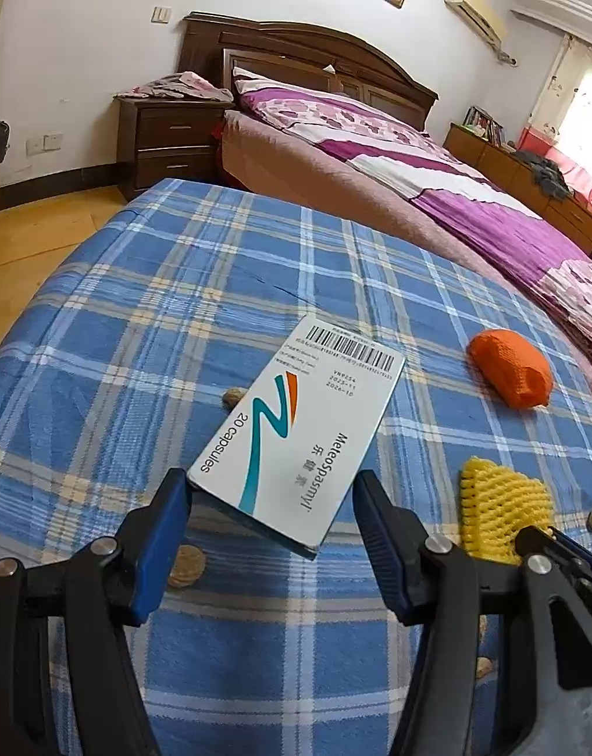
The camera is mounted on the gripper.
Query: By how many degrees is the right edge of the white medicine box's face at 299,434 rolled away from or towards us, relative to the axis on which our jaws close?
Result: 2 degrees away from us
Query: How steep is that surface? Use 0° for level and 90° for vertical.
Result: 12 degrees
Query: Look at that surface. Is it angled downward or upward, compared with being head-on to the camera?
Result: Upward
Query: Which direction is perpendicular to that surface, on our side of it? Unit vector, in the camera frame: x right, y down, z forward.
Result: [0.09, -0.61, -0.79]
